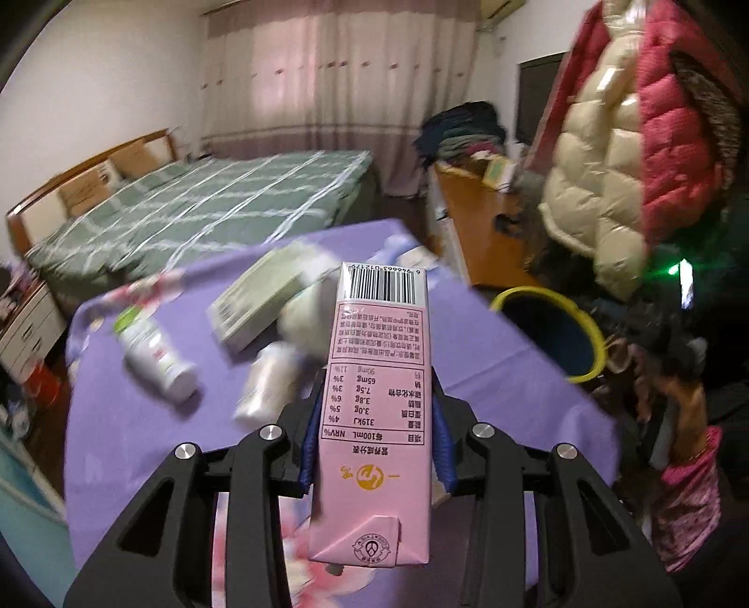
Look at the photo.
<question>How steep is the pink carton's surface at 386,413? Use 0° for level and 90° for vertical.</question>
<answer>14 deg</answer>
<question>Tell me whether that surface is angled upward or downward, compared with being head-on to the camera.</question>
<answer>up</answer>
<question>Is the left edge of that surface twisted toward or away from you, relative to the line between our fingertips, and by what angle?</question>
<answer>toward by 2 deg</answer>
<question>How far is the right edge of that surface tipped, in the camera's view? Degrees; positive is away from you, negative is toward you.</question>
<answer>5</answer>
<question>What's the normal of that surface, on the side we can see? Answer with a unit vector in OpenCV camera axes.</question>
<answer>(0.05, -0.59, -0.81)</answer>
